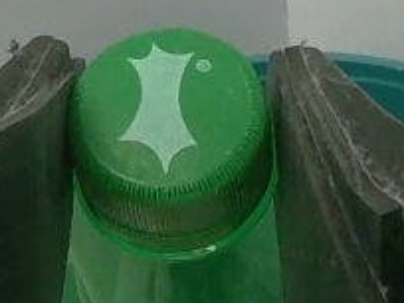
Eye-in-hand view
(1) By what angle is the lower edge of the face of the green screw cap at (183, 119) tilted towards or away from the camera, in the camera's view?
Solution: 22 degrees towards the camera
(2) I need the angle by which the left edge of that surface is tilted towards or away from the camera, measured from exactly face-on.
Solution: 1 degree away from the camera
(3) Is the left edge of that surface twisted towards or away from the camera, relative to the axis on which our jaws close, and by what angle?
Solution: 1 degree away from the camera
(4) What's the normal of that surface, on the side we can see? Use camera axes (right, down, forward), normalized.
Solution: (0.01, -0.34, -0.94)
